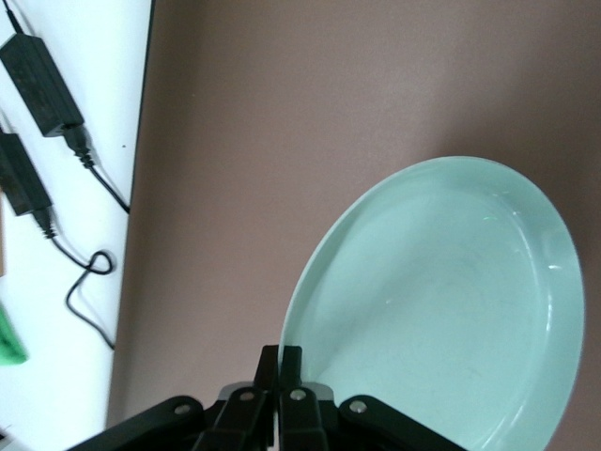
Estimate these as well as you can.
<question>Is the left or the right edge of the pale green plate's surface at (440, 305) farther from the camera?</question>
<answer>Right.</answer>
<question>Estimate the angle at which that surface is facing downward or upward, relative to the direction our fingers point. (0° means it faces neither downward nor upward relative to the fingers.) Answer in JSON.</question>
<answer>{"direction": "down", "degrees": 6}</answer>
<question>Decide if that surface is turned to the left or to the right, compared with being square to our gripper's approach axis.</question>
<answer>Right.</answer>
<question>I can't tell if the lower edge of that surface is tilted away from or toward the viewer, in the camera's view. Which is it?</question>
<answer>Away.</answer>
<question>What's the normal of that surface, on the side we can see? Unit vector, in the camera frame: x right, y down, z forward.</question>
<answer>x=0.29, y=0.17, z=-0.94</answer>
